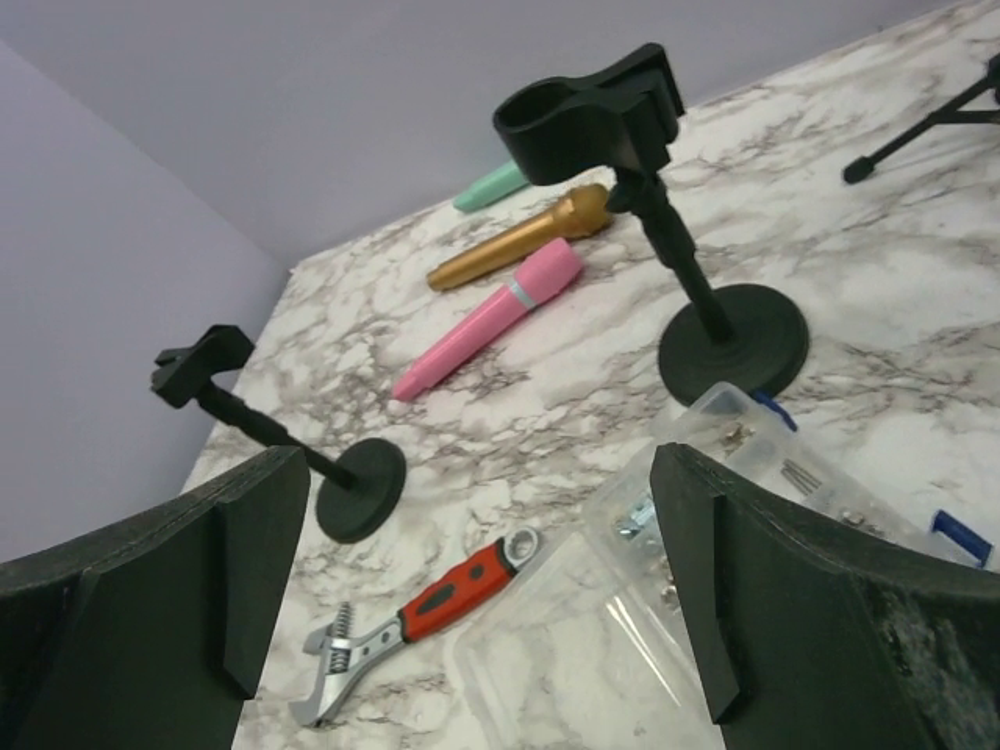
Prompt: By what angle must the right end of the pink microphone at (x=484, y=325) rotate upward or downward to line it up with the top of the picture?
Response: Turn it 40° down.

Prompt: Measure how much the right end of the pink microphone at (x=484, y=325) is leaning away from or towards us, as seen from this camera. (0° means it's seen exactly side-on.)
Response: 13° towards.

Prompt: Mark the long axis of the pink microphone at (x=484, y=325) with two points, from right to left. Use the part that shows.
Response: (x=573, y=250) and (x=395, y=398)

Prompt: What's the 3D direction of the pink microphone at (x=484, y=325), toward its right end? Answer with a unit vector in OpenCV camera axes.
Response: [0.76, -0.60, -0.25]

